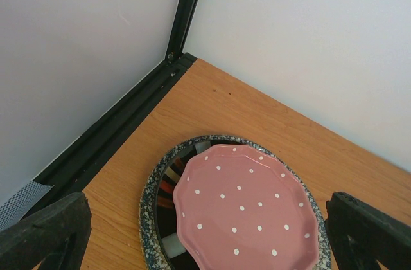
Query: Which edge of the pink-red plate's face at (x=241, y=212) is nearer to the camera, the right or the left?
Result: The left edge
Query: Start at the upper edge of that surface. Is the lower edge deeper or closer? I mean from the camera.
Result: Closer
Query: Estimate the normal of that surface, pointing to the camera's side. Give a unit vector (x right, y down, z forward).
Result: (0.28, -0.57, -0.77)
